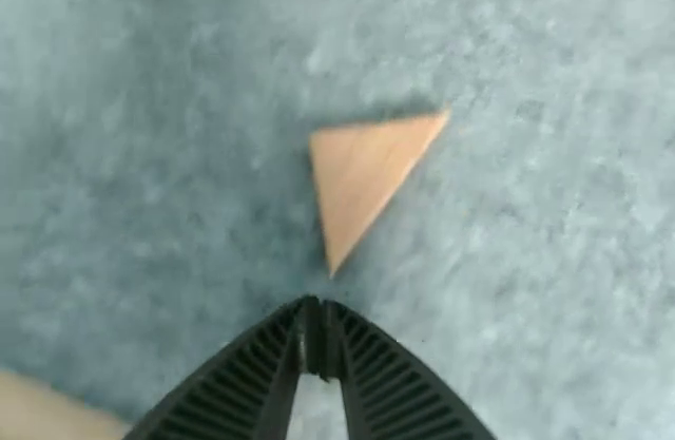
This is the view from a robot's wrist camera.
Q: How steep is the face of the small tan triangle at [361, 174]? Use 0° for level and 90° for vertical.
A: 1 deg
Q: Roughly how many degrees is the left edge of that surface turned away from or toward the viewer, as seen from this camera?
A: Toward by 5 deg
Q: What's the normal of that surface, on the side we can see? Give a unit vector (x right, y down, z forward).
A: [0.03, -0.04, -1.00]
